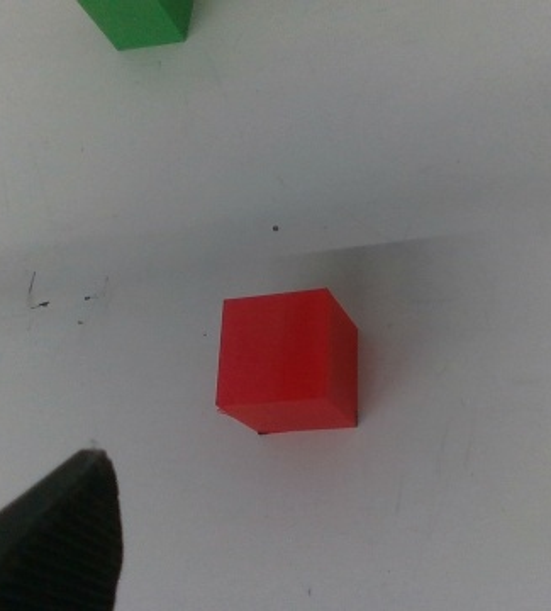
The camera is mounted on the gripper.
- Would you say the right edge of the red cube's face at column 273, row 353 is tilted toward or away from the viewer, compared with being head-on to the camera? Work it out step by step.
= Normal (right, down, forward): x=-0.32, y=-0.24, z=-0.92
Result: toward the viewer
